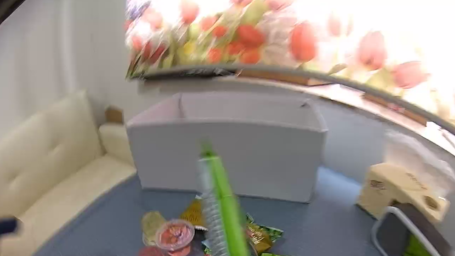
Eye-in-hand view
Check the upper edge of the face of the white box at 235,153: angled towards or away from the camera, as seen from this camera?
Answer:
Towards
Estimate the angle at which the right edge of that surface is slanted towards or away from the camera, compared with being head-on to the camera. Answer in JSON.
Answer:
{"direction": "towards", "degrees": 11}
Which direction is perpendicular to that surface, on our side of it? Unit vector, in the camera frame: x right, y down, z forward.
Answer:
(-0.20, 0.33, -0.92)
